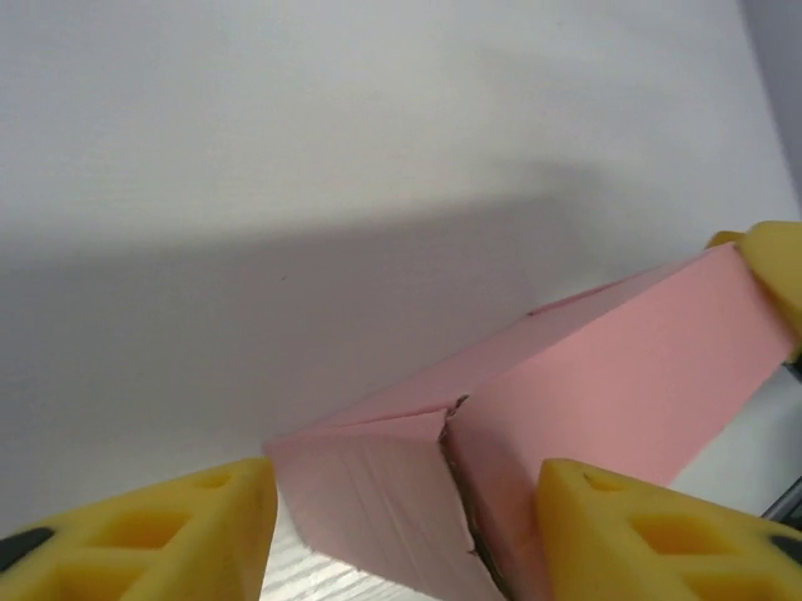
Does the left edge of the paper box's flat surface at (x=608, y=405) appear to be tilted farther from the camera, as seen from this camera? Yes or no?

No

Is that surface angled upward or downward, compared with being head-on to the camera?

Up

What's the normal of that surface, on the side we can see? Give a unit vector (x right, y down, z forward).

[0.54, -0.32, -0.78]

